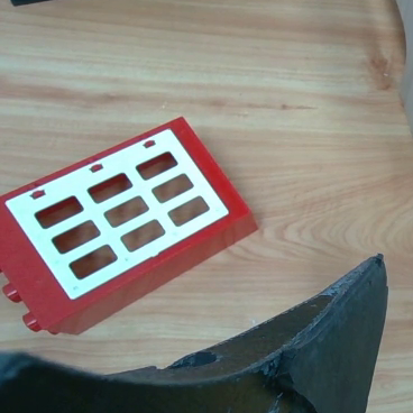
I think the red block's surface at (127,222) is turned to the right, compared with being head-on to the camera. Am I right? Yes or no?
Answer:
No.
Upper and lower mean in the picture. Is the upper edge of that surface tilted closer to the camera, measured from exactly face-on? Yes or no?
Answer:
No.
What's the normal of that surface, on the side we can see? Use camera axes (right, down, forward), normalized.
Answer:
(-0.18, -0.30, -0.94)
